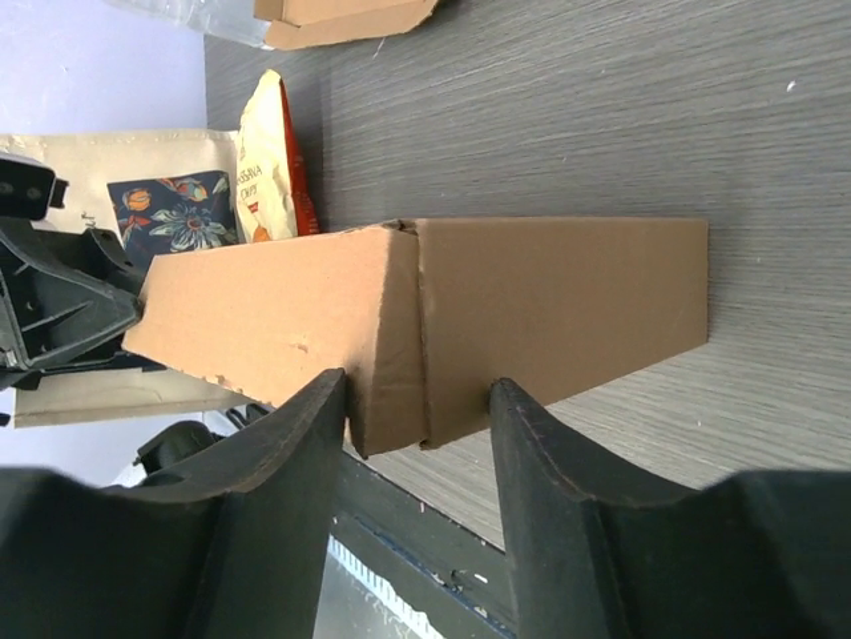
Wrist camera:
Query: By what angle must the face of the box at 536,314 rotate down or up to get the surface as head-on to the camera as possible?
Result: turn it up by 6°
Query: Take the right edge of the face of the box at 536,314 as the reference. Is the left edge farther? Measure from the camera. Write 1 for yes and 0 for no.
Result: 0
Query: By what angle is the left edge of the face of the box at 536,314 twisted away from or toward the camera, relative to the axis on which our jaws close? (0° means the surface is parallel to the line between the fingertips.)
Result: toward the camera by 40°
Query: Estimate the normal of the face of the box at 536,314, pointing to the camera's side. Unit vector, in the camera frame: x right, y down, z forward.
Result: [0.64, 0.07, -0.76]
